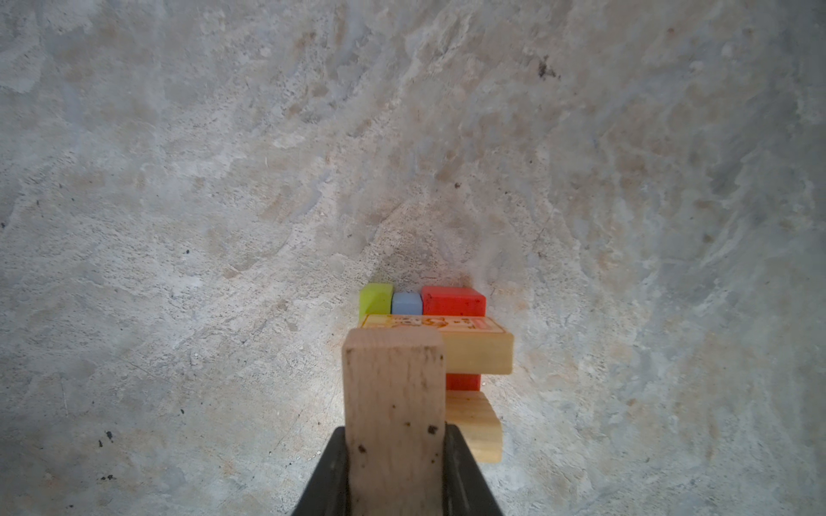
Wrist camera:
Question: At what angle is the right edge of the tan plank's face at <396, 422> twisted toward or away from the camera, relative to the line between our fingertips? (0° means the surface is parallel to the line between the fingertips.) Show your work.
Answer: Normal (right, down, forward): [0.04, 0.10, -0.99]
Line between the fingertips: [1.00, 0.00, 0.06]
Result: toward the camera by 1°

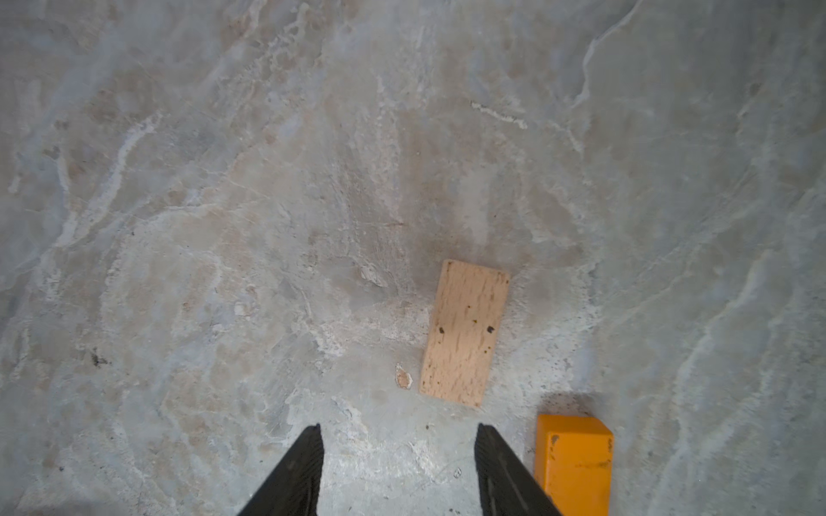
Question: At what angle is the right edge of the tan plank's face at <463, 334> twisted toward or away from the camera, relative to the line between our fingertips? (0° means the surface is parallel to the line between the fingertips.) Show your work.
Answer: Normal (right, down, forward): [-0.06, 0.02, -1.00]
Line between the fingertips: [1.00, 0.00, 0.06]
Result: toward the camera by 7°

